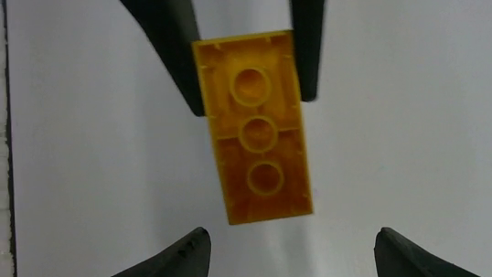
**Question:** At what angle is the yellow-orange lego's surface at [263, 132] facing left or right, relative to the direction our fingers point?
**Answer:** 5° right.

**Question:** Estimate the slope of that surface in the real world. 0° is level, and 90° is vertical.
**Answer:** 24°.

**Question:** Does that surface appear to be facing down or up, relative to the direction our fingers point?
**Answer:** Up.

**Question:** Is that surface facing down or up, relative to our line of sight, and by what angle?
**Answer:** 7° down.

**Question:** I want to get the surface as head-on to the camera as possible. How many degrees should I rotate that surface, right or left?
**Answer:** Turn it 1° right.

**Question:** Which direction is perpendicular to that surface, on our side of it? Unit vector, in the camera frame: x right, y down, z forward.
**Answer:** x=-0.06, y=0.13, z=-0.99

